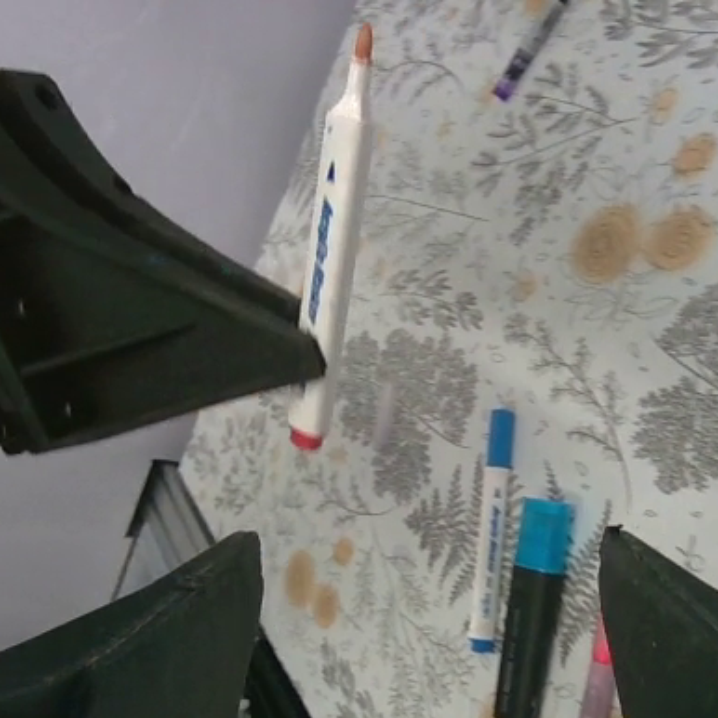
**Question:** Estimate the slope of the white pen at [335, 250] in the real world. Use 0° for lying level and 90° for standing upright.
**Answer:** 16 degrees

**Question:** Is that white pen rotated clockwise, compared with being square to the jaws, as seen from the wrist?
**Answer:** Yes

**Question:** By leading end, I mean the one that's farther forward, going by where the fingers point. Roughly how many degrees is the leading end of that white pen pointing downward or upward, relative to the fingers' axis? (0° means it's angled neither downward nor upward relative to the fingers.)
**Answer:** 61 degrees up

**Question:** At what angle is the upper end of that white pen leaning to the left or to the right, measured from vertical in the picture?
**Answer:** 6 degrees right

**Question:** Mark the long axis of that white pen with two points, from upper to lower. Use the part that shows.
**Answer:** [359, 23] and [314, 450]

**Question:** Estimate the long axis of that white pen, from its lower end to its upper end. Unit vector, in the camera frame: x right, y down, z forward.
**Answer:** [0.12, -0.96, -0.25]

